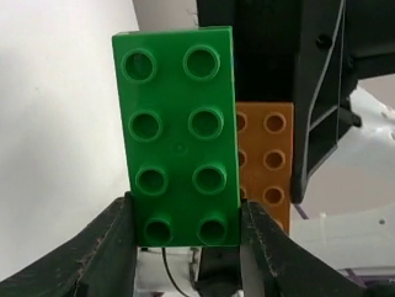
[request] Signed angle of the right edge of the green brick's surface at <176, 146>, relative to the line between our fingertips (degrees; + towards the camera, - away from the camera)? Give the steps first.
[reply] Normal (right, down, forward): x=-0.03, y=0.29, z=-0.96
Line between the fingertips: x=1.00, y=-0.01, z=-0.02
Result: 1
